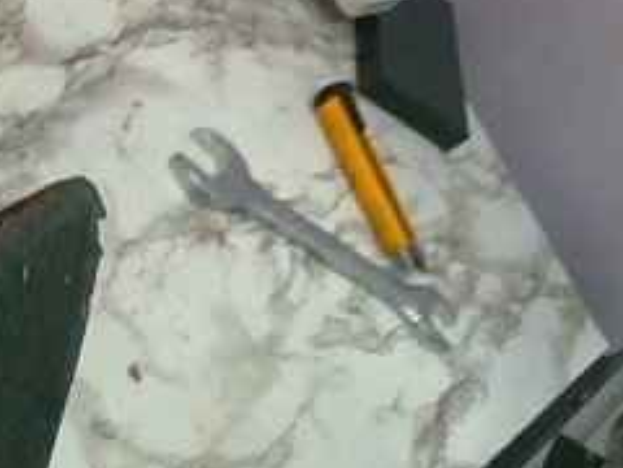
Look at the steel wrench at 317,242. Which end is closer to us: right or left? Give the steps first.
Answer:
Ends: right 458,333; left 176,150
Axis, left to right (right, down, forward): [0.73, 0.48, 0.49]
Result: the left end
